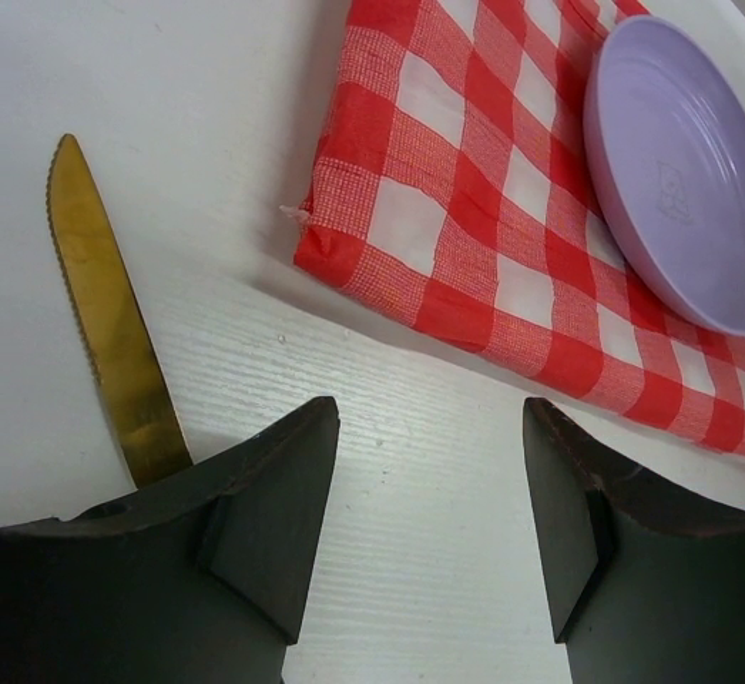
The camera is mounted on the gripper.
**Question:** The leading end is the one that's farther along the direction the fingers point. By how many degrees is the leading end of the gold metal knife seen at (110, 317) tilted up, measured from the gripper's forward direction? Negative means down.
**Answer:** 37

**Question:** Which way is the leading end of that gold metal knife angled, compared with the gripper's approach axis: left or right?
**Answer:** left

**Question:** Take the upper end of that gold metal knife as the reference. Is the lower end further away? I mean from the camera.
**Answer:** no

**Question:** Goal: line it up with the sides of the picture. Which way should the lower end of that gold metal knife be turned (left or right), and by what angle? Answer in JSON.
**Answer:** {"turn": "left", "degrees": 16}

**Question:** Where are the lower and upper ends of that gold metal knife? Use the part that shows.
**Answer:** (159, 480) and (57, 135)

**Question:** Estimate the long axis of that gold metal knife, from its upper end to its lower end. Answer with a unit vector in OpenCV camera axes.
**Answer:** [0.29, 0.95, -0.09]

